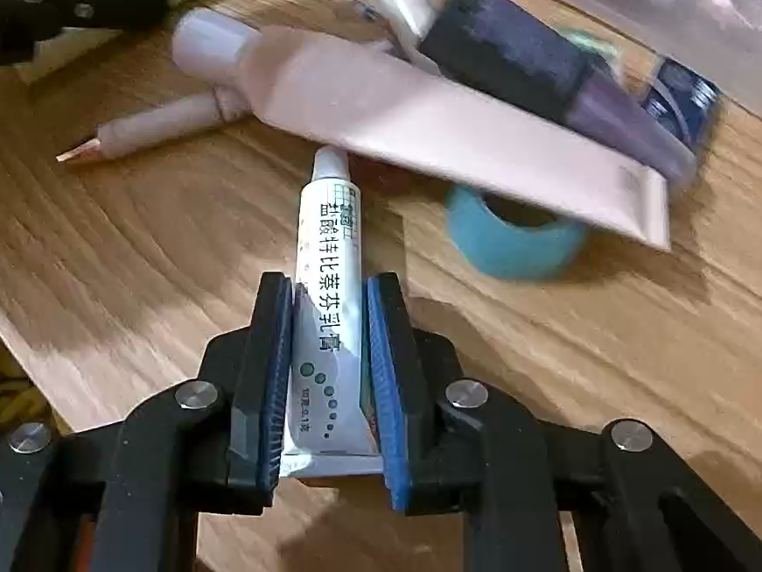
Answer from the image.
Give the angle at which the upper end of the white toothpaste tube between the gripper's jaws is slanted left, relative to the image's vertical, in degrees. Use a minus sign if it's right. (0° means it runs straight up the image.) 1
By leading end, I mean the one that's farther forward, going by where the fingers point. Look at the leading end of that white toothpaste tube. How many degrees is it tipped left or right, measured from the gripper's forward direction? Left by 1°.
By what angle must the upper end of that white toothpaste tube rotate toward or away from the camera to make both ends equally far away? Turn it toward the camera by 25°.
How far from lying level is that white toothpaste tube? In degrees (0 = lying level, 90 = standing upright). 1°.
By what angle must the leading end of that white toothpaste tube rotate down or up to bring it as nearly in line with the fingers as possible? Turn it down by 36°.
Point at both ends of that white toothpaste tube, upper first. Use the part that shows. (325, 147) and (330, 476)
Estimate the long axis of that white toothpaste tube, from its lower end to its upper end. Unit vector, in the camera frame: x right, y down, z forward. [-0.07, -0.90, 0.43]
